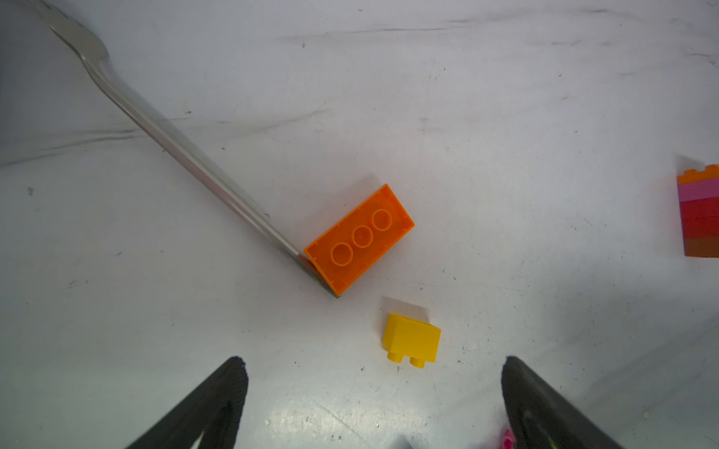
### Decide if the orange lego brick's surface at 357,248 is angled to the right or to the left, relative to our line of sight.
to the right

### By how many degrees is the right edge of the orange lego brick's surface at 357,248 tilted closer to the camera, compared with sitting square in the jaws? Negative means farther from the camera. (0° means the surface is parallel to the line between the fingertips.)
-14

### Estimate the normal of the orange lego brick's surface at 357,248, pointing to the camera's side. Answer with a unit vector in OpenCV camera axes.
x=0.19, y=-0.17, z=-0.97

